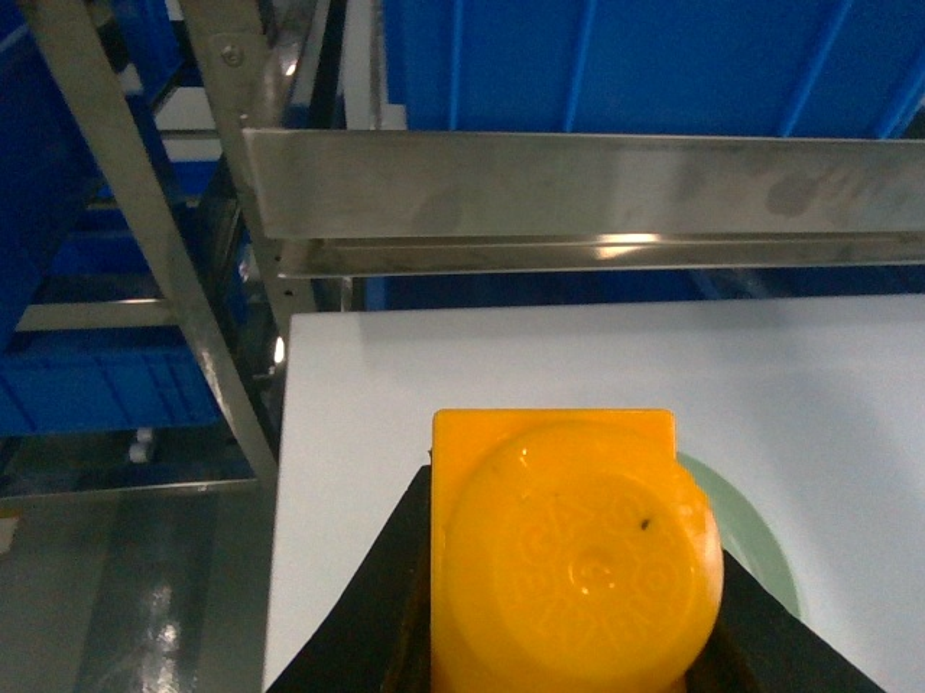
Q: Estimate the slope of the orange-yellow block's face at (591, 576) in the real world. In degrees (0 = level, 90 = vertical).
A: 23 deg
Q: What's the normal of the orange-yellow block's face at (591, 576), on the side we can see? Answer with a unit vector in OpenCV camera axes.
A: (-0.02, -0.27, -0.96)
